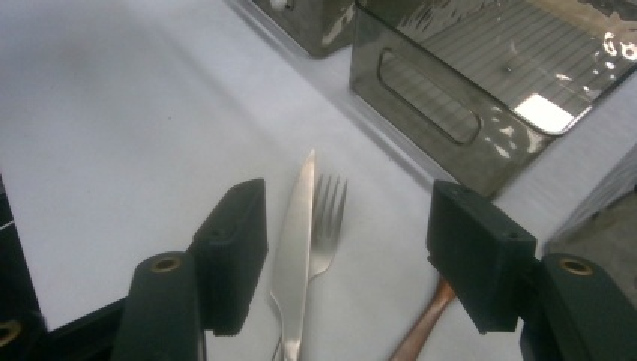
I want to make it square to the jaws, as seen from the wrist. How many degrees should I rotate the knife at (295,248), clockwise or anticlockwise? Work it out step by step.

Ends: upper (306,150); lower (283,360)
Axis, lower to upper (right, down, forward): [0.08, -0.89, 0.44]
Fingers: [-0.01, -0.31, 0.95]
Result: turn it 6 deg anticlockwise

